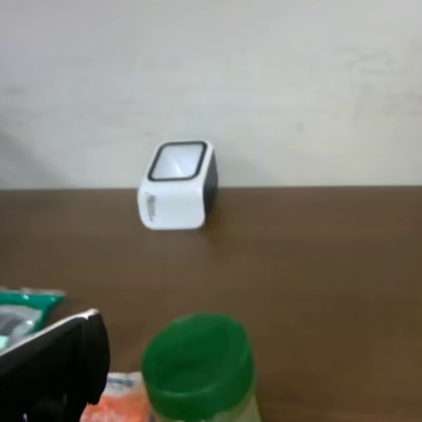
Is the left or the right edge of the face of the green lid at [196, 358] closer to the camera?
Right
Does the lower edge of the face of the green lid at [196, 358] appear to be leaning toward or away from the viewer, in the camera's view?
Toward
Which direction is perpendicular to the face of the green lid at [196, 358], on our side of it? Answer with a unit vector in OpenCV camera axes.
(-0.19, -0.86, -0.47)
